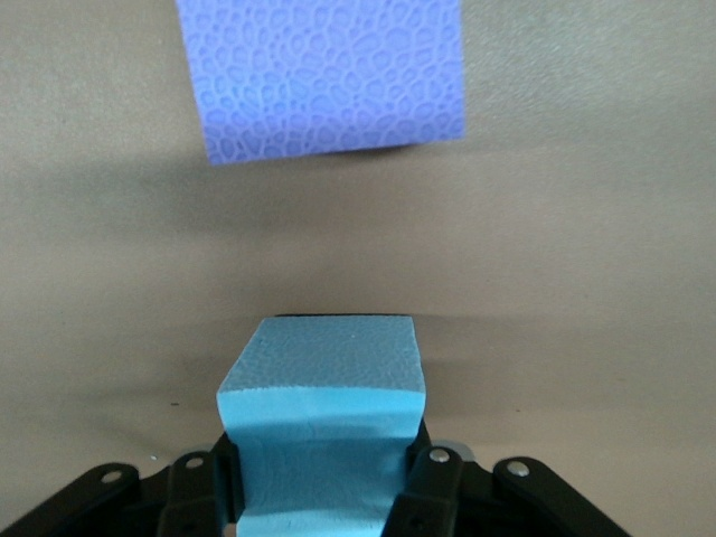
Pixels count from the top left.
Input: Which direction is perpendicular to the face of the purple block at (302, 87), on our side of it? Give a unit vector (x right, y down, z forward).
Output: x=-0.02, y=0.37, z=-0.93
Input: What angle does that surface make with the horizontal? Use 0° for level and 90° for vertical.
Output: 5 degrees
